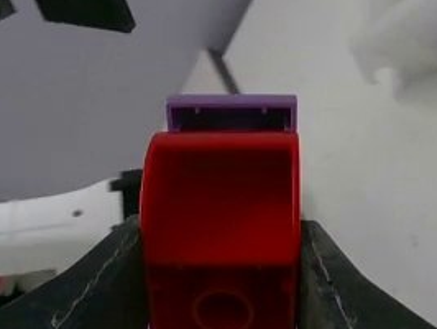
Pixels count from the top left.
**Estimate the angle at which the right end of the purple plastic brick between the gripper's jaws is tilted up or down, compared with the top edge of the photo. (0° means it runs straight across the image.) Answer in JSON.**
{"direction": "down", "degrees": 1}

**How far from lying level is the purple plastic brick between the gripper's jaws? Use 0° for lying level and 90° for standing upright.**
59°

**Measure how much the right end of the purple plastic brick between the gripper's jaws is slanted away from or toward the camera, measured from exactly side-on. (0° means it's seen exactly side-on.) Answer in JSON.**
{"direction": "toward", "degrees": 1}

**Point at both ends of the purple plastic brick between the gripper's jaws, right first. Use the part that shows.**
296,115 and 166,113

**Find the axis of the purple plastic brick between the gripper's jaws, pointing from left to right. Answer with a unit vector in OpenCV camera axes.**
x=1.00, y=0.02, z=-0.04

